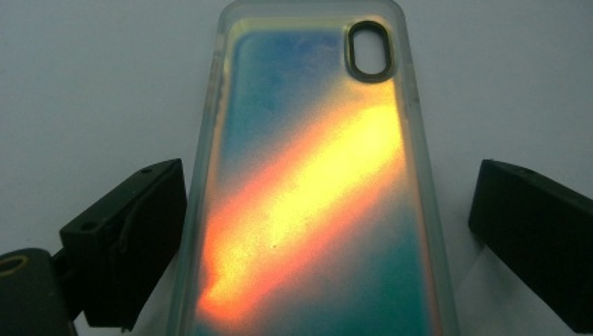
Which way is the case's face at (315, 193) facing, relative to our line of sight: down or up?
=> Up
